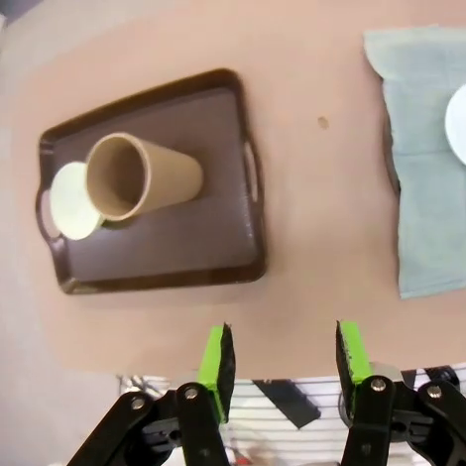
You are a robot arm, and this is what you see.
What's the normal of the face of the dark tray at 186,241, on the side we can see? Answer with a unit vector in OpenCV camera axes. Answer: [-0.32, 0.13, -0.94]
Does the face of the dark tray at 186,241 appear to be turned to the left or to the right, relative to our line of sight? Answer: left
